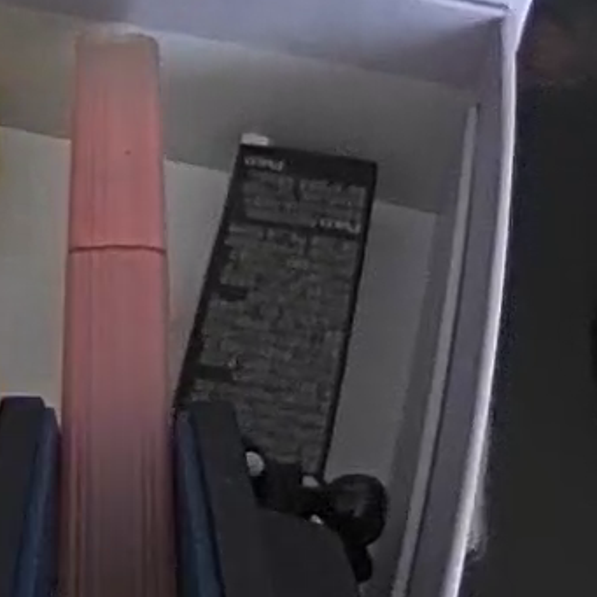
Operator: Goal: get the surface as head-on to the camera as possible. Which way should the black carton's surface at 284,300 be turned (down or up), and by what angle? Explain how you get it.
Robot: Normal (right, down, forward): (0.05, -0.51, -0.86)
Result: Turn it 31° down
